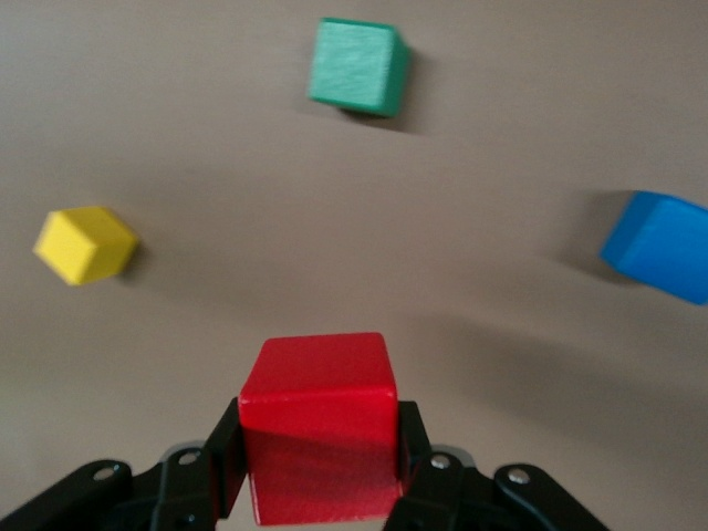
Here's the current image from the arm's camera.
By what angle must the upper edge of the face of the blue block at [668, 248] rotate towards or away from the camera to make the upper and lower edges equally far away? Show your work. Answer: Normal (right, down, forward): (-0.27, 0.24, -0.93)
Result: turn it 13 degrees away from the camera
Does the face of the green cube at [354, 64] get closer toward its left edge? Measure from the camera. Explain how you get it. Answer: Normal (right, down, forward): (-0.28, 0.24, -0.93)
Result: no
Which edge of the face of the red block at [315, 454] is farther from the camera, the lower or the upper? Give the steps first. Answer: Normal (right, down, forward): (0.02, 0.16, -0.99)
Result: the lower edge
